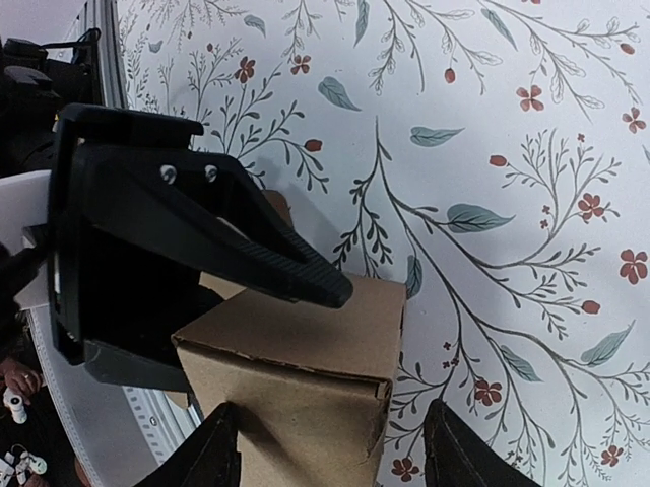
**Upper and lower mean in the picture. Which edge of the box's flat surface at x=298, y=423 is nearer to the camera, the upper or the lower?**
Upper

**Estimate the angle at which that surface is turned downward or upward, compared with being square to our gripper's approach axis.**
Up by 5°

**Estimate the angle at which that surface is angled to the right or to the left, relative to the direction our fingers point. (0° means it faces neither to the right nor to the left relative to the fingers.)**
Left by 17°

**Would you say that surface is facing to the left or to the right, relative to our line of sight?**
Left

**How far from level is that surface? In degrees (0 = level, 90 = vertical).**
19°

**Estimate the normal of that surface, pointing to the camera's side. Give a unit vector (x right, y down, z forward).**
(-0.29, 0.34, -0.89)

